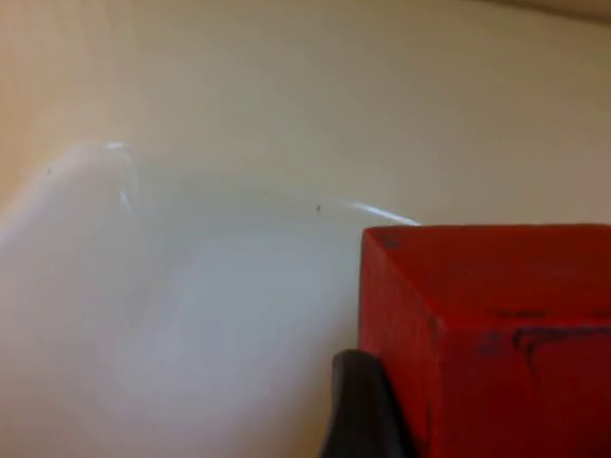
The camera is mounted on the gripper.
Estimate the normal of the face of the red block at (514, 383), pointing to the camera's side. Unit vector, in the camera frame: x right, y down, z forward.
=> x=0.05, y=0.07, z=-1.00
